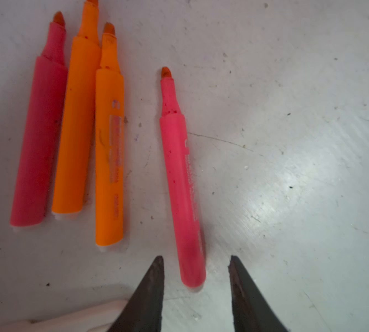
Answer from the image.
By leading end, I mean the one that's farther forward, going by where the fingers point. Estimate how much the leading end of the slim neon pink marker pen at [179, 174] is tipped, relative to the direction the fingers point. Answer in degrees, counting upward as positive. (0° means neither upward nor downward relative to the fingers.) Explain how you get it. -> Ends: upper [164, 67]; lower [194, 287]
Axis, lower to upper (right, down, forward): x=-0.14, y=-0.99, z=-0.03
Fingers: x=0.04, y=-0.46, z=0.89
Result: 65
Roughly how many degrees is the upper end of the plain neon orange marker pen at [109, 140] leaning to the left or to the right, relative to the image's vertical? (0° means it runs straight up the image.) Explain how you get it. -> Ends: upper [109, 23]; lower [110, 246]
Result: 0°.
